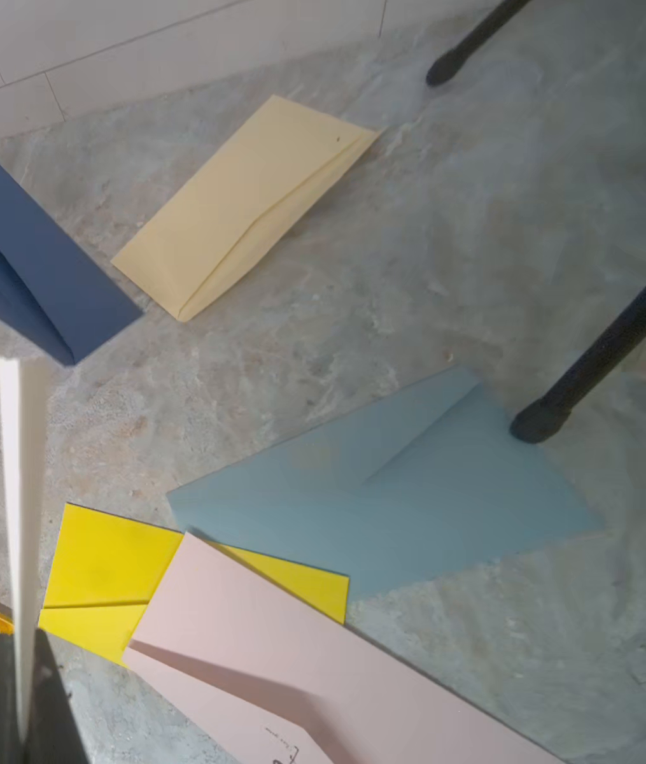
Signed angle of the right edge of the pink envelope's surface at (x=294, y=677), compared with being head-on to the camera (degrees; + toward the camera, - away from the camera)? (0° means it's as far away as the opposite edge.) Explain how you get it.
Normal (right, down, forward): (0.08, -0.35, -0.93)
Result: -1
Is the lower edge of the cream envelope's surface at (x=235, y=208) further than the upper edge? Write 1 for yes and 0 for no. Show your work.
Normal (right, down, forward): (0.05, -0.37, -0.93)
Result: 0
